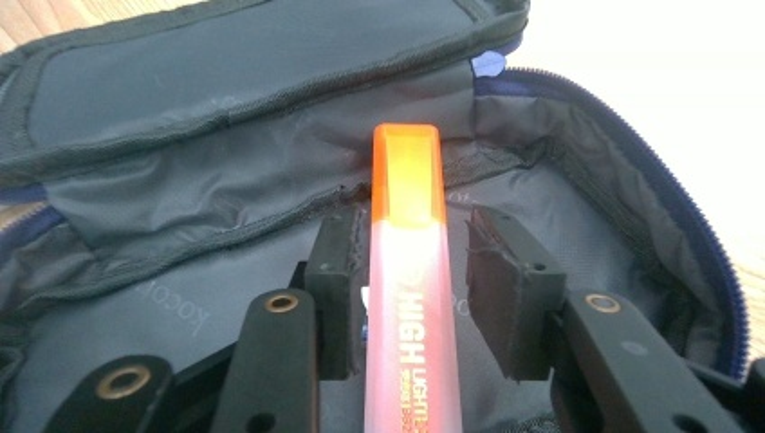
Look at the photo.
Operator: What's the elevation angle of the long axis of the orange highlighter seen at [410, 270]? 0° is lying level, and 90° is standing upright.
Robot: 1 degree.
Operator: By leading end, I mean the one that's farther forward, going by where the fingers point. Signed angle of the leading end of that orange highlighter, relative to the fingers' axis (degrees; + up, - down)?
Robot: 45
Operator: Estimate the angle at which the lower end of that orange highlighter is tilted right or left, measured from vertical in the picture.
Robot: 2 degrees right.
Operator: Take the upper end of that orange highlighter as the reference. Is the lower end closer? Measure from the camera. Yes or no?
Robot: Yes.
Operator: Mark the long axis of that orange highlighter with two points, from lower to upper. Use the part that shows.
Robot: [417, 432] and [405, 124]
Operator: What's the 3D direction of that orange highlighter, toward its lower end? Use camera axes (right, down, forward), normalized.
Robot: (0.00, 0.89, -0.45)
